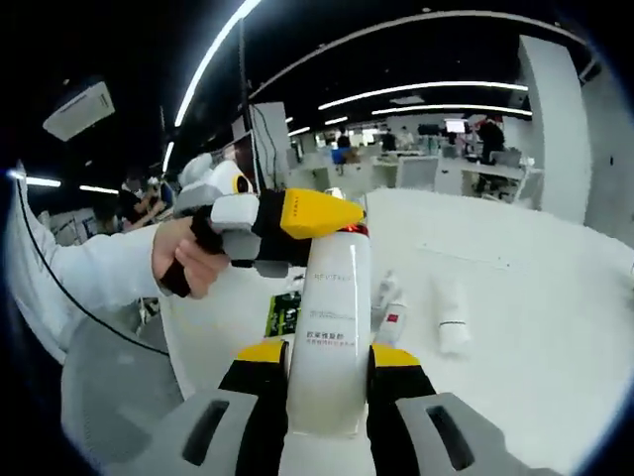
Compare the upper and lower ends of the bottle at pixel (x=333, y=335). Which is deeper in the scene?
Upper.
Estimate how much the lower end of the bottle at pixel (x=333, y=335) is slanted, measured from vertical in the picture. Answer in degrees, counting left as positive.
6
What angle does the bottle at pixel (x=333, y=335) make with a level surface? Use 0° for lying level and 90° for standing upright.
28°.
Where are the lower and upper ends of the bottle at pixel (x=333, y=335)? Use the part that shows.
(x=321, y=436) and (x=342, y=231)
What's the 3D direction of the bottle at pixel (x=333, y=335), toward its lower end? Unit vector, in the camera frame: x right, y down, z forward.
x=-0.13, y=0.81, z=-0.58
